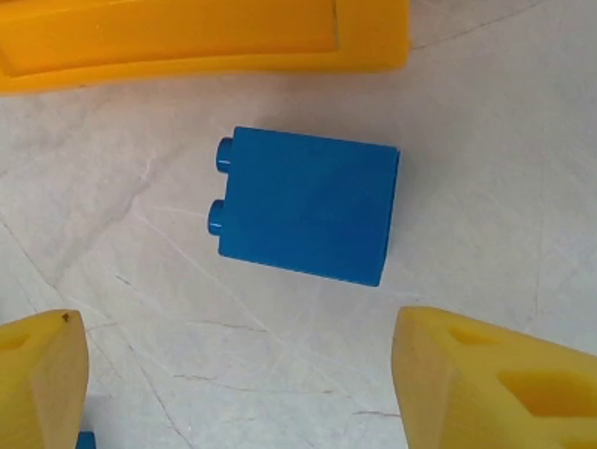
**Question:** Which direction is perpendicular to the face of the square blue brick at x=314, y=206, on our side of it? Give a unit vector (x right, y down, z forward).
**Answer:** (-0.18, 0.13, -0.97)

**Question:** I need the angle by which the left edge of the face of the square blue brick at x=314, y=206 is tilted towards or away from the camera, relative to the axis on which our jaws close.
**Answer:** away from the camera by 16 degrees

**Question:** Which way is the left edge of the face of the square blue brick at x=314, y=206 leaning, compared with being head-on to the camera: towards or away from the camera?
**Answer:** away from the camera

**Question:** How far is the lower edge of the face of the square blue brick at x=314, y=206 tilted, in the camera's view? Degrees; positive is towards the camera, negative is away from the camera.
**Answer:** -6

